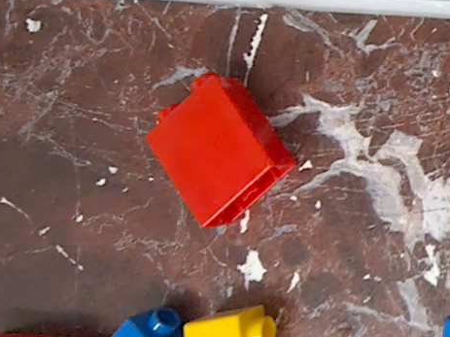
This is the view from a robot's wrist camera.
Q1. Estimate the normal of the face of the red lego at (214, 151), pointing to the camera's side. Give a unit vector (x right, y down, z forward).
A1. x=-0.58, y=0.01, z=-0.81

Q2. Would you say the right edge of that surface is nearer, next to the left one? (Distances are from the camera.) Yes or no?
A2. Yes

